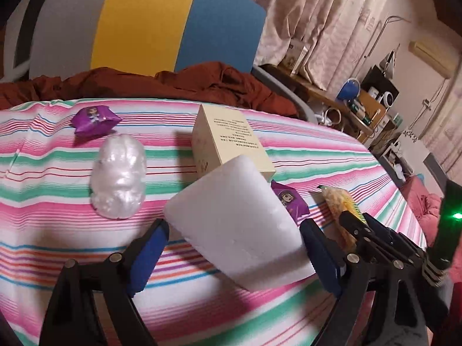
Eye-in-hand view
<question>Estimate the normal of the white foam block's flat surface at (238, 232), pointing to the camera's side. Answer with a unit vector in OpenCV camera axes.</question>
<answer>(-0.15, 0.32, -0.94)</answer>
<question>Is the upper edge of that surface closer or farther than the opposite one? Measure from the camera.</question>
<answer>Closer.</answer>
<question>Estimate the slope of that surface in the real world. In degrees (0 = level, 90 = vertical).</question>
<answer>68 degrees.</answer>
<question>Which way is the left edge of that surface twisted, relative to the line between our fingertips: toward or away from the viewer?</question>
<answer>Away.</answer>
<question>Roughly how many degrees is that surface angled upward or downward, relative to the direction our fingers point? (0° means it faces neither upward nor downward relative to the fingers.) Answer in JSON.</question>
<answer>{"direction": "down", "degrees": 3}</answer>
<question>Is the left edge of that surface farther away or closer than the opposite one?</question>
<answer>Farther away.</answer>
